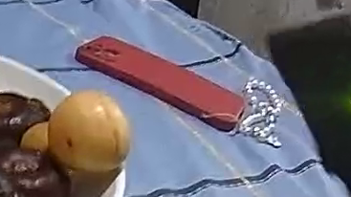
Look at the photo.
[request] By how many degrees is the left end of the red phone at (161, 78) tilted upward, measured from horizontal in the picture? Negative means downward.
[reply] 26
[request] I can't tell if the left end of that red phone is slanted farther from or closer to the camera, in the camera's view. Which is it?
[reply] farther
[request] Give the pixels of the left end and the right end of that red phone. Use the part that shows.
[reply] (79, 41) and (241, 119)
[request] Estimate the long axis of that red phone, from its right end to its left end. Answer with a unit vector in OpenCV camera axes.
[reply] x=-0.90, y=-0.40, z=0.17
